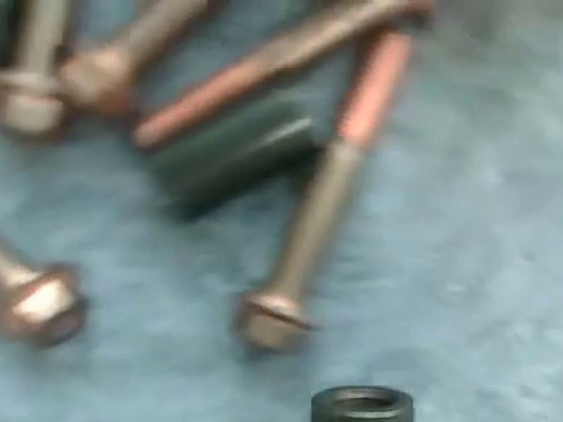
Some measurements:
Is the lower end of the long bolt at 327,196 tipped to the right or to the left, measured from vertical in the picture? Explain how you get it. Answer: Ends: lower 260,347; upper 400,30
Result: left
